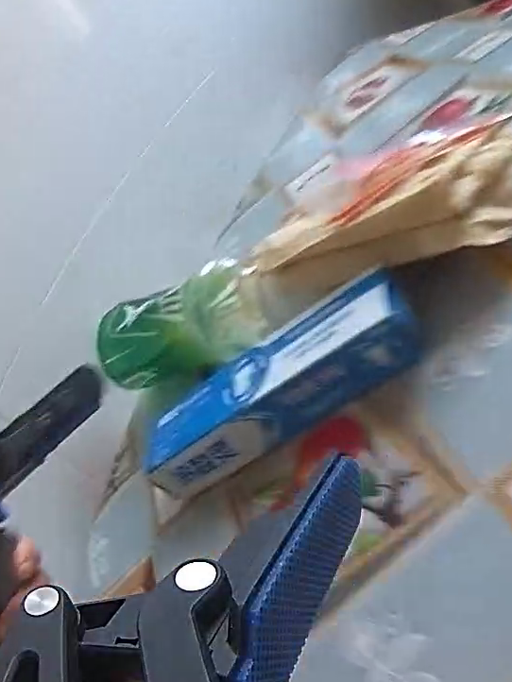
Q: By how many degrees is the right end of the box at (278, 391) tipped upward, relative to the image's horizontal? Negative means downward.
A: 34
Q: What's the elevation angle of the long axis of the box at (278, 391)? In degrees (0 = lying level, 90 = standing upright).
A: 1°
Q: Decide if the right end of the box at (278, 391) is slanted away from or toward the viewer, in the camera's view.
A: toward
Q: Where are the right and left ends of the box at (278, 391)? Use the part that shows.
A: (411, 306) and (149, 479)
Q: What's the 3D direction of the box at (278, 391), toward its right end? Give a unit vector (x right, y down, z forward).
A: [0.71, -0.49, -0.50]
